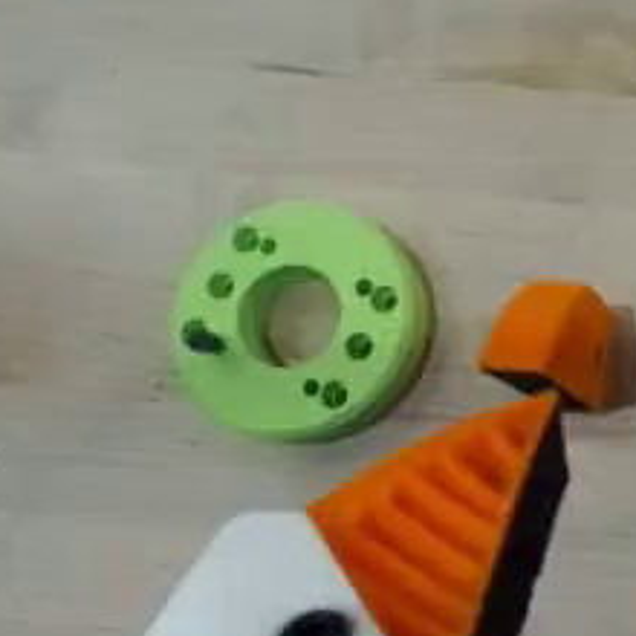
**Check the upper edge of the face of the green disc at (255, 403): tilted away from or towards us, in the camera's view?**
away

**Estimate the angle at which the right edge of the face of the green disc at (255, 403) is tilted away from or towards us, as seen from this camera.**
towards by 28°

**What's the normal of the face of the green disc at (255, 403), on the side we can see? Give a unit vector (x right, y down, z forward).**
x=-0.41, y=-0.23, z=-0.88

